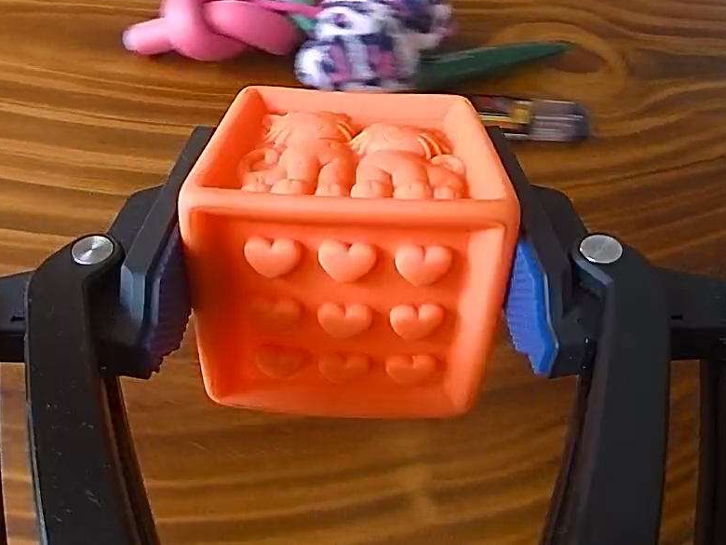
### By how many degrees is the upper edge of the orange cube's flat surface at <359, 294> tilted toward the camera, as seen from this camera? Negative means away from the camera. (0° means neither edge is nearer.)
37

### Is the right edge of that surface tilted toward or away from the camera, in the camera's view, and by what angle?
away from the camera by 2 deg

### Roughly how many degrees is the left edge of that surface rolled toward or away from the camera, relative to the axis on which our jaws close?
0 deg

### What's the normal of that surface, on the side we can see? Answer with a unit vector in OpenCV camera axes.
[0.03, 0.58, -0.82]

